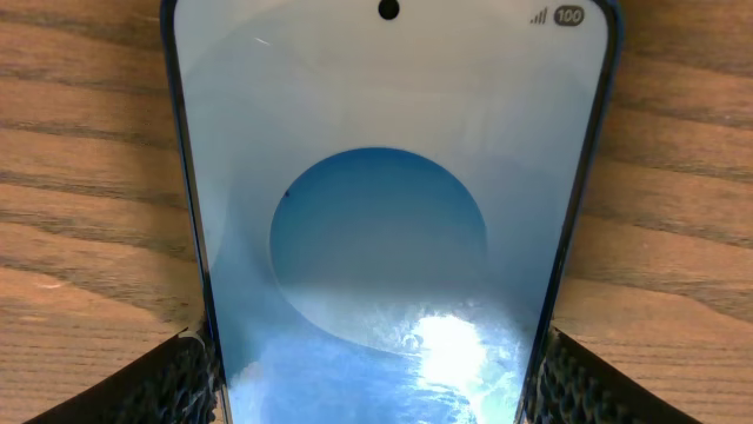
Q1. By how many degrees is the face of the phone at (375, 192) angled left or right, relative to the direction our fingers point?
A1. 0°

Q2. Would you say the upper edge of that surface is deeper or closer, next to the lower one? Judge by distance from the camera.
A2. closer

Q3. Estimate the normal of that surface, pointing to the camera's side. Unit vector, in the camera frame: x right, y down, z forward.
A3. [-0.02, 0.38, -0.92]

